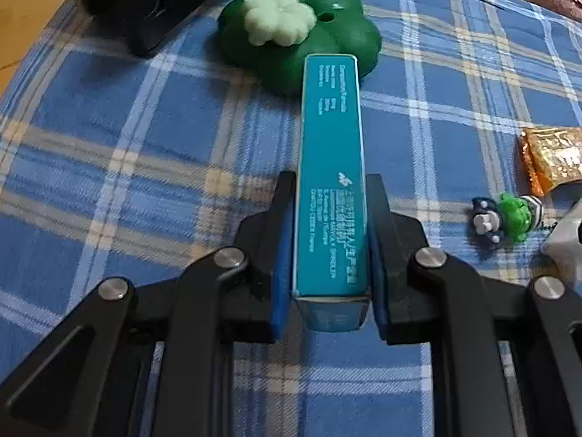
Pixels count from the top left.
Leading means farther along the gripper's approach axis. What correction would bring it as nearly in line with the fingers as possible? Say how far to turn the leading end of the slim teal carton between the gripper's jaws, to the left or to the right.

0°

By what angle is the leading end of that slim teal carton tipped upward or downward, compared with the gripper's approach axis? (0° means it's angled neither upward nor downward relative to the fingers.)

Up by 29°

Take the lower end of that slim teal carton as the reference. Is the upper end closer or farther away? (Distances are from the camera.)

Farther away

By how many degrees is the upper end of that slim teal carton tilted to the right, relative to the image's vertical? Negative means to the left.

0

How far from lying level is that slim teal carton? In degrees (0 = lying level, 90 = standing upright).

5°

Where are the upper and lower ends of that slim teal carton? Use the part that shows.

(331, 53) and (331, 332)

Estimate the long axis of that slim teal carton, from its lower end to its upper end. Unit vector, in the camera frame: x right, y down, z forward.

(0.06, -0.90, 0.43)

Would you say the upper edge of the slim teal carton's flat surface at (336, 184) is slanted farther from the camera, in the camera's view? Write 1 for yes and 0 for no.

1

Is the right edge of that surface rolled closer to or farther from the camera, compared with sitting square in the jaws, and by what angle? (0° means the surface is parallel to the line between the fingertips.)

0°

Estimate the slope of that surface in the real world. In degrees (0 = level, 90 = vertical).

15°

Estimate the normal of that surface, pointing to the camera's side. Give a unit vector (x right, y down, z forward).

(-0.08, -0.44, -0.90)

